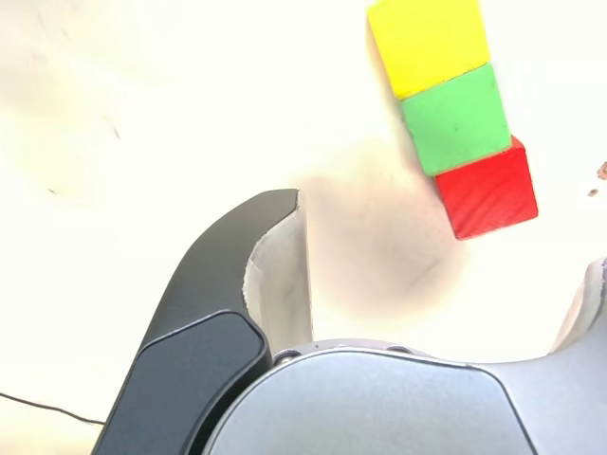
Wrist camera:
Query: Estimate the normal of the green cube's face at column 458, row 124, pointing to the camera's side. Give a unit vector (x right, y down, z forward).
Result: [-0.20, 0.52, -0.83]
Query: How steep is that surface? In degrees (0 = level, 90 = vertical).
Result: 4°
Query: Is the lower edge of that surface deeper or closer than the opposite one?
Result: Deeper
